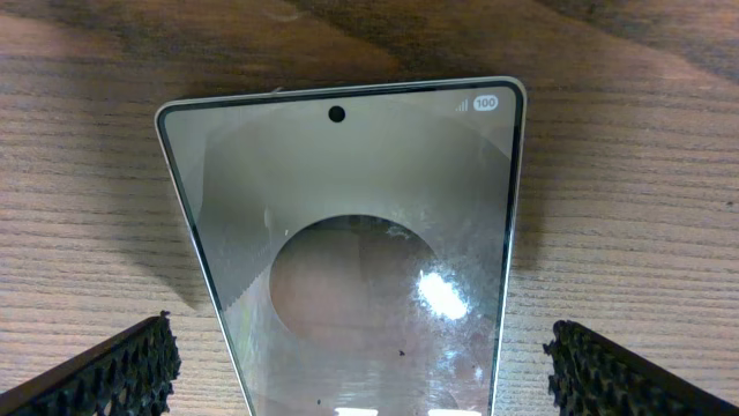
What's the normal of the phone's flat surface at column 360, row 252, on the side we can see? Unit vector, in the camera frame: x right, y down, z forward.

x=0.02, y=0.41, z=-0.91

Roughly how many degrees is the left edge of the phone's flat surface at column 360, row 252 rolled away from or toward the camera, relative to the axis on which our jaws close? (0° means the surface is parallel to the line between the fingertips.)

Toward by 2°

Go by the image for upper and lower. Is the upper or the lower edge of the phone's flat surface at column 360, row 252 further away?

Lower

